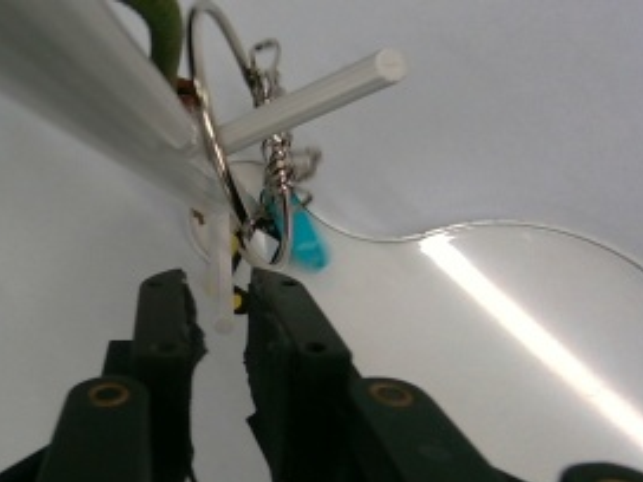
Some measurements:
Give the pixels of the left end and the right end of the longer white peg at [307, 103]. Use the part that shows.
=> [221, 142] and [404, 58]
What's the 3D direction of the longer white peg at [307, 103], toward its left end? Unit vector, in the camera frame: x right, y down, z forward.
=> [-0.83, 0.18, 0.54]
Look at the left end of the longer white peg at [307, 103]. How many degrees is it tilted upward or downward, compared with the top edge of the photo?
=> 25° down
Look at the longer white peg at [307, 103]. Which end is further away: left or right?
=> Left
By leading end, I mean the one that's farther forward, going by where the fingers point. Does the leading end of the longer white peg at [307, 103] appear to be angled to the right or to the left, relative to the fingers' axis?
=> Left
